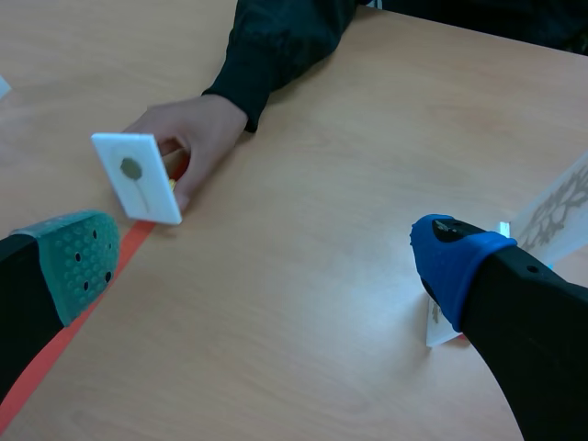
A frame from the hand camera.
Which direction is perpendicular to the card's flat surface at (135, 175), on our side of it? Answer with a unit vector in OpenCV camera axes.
(-0.23, 0.59, -0.78)
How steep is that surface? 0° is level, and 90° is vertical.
68 deg
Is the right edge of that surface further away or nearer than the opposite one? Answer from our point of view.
Nearer
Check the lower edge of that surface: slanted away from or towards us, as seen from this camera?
Away from us
